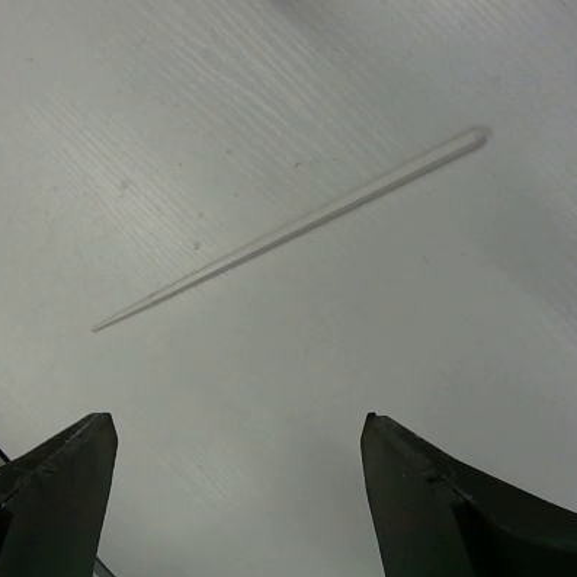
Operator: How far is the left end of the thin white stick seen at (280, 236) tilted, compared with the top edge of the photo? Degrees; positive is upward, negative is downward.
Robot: -27
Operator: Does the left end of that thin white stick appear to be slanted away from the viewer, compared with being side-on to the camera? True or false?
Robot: true
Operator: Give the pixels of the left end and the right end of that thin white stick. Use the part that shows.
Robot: (92, 330) and (488, 132)
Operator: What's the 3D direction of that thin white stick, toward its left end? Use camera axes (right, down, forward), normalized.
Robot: (-0.86, 0.38, 0.35)
